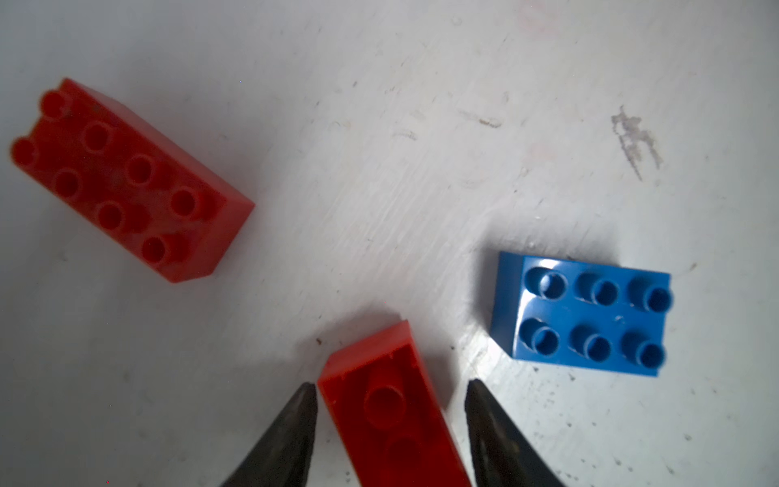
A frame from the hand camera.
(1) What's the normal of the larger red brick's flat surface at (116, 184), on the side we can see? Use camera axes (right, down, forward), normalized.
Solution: x=0.01, y=0.03, z=-1.00
